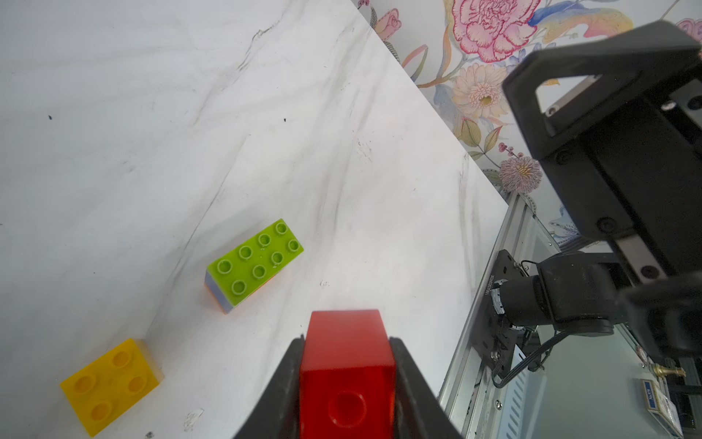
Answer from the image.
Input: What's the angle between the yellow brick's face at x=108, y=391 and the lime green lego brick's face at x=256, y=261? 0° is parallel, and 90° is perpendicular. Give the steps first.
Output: Normal (right, down, forward): [0.55, -0.39, -0.73]
Other normal: [0.49, -0.40, -0.78]
Result: 4°
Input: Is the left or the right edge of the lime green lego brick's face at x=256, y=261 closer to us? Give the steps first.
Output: Normal (right, down, forward): [0.49, -0.40, -0.78]
Result: the left edge
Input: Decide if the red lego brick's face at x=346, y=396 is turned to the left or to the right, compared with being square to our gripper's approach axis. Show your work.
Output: Normal (right, down, forward): [0.17, -0.11, -0.98]
Fingers: [-0.01, -0.47, 0.88]
Result: to the right
